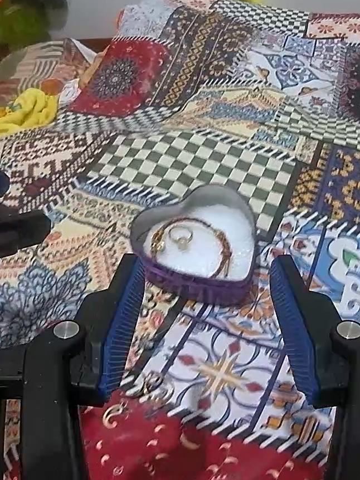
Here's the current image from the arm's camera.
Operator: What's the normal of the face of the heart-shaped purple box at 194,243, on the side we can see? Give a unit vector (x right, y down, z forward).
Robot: (0.01, -0.56, -0.83)
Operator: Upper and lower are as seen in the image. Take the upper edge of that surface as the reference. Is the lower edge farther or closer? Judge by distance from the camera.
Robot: Closer.
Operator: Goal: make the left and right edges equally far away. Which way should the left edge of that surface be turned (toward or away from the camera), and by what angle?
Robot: Turn it away from the camera by 3 degrees.
